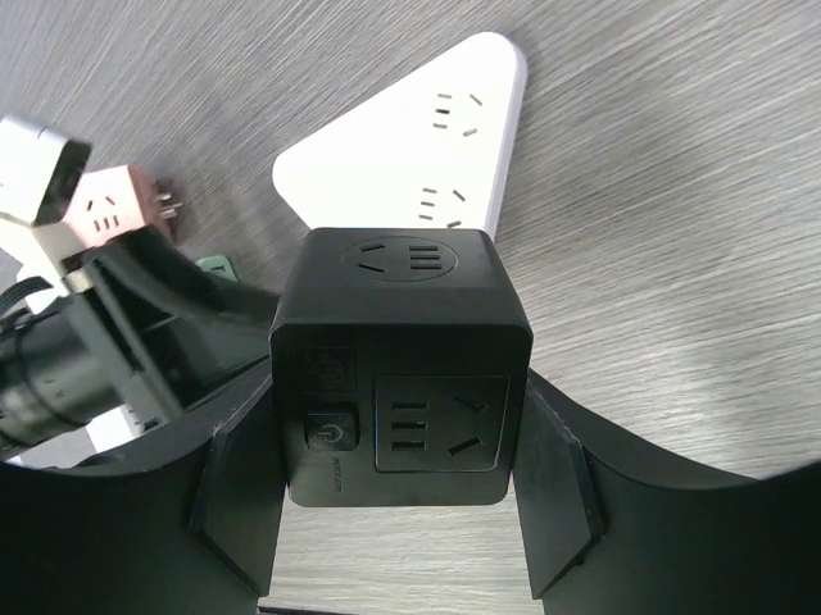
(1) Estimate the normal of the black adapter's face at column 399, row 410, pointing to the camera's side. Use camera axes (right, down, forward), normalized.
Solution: (0.02, 0.44, -0.90)
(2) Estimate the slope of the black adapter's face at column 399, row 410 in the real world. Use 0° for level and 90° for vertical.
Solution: 34°.
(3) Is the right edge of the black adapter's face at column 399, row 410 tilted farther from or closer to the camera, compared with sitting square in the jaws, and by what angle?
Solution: Farther from the camera by 2°.
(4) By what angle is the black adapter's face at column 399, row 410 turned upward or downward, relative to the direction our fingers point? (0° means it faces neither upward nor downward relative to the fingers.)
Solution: Upward by 24°.
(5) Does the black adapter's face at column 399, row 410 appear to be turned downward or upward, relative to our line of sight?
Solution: Downward.
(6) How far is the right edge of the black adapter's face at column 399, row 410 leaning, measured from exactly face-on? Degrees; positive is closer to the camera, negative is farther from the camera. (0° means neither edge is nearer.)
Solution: 0
